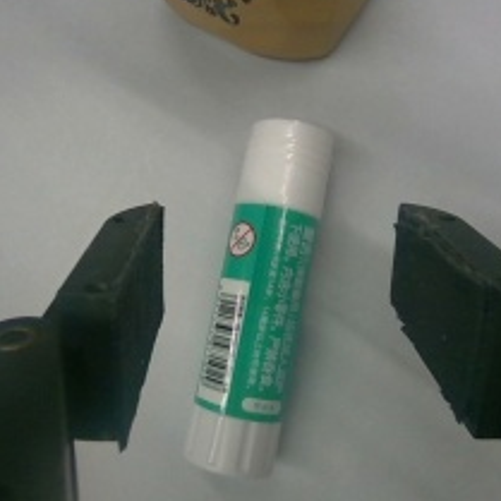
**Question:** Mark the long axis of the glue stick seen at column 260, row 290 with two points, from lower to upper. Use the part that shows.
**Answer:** column 223, row 474 and column 294, row 120

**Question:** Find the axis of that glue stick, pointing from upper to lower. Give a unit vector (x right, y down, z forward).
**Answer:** [-0.20, 0.97, -0.15]

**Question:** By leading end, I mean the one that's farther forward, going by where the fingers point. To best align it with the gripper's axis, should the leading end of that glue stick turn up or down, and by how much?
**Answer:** Turn it 60° down.

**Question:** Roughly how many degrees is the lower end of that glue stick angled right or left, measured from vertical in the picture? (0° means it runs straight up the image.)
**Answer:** 11° left.

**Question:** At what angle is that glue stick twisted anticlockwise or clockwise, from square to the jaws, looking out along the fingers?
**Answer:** 14° clockwise.

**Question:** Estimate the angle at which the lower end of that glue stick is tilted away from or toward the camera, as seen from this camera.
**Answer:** 5° toward.

